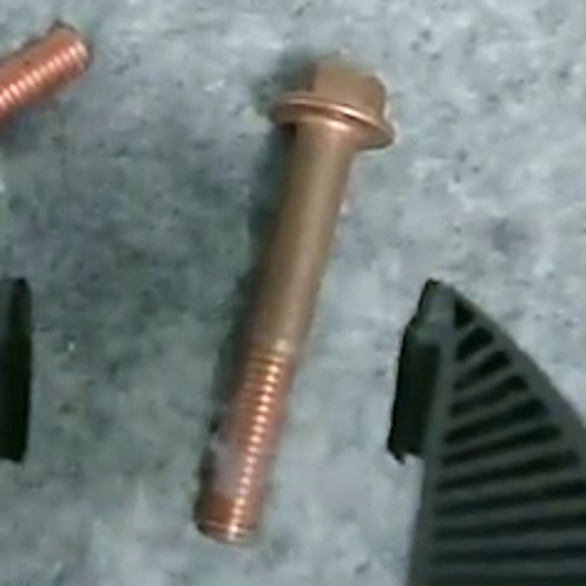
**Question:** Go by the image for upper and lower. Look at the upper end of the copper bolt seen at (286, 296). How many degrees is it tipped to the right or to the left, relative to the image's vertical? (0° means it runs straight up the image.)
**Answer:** Right by 15 degrees.

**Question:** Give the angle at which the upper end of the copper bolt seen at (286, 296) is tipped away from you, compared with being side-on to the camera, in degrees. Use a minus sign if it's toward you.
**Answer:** 8

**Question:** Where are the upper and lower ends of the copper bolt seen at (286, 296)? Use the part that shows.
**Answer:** (350, 65) and (220, 540)

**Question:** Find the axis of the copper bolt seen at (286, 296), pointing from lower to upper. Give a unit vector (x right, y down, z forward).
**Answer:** x=0.27, y=-0.95, z=0.14

